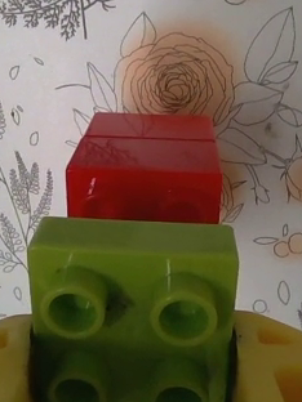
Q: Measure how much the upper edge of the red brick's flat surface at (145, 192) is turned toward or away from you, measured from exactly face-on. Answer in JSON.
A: {"direction": "toward", "degrees": 20}
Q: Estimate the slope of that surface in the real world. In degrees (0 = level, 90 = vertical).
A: 7 deg
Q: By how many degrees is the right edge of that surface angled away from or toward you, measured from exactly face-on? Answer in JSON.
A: {"direction": "toward", "degrees": 5}
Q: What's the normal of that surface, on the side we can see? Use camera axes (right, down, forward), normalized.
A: x=-0.07, y=0.35, z=-0.93
